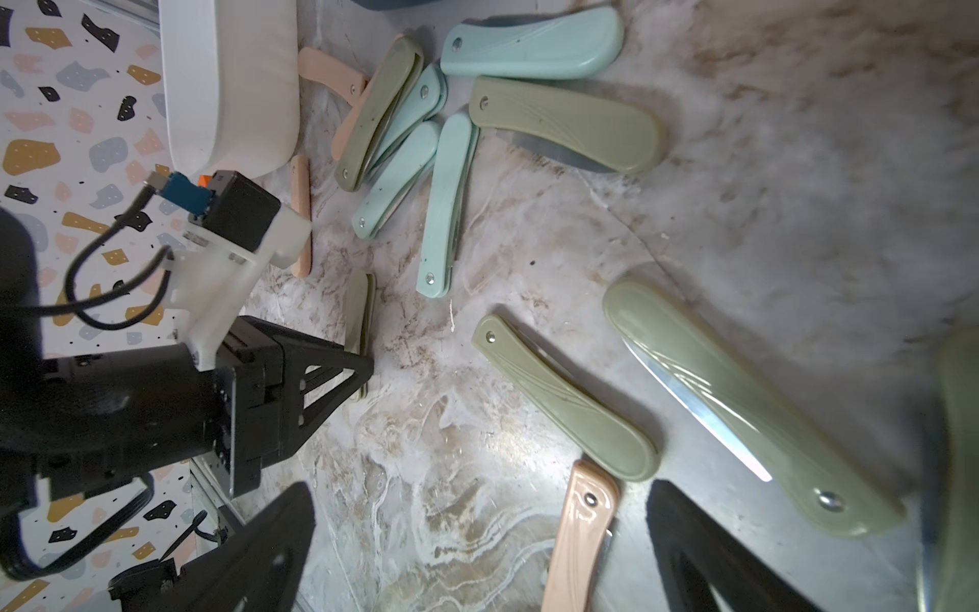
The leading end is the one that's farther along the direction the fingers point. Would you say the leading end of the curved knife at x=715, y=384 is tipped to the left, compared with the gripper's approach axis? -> Yes
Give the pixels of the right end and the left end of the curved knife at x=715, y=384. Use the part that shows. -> x=877, y=536 and x=611, y=286
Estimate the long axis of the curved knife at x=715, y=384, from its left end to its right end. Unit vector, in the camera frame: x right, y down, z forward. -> (0.62, 0.69, -0.38)
